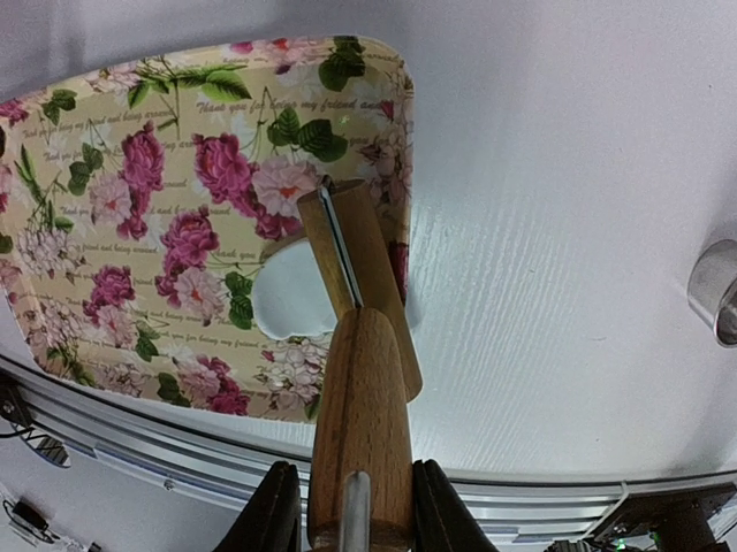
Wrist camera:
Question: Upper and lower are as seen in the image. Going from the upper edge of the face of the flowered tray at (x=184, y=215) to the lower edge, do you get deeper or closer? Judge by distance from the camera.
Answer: Deeper

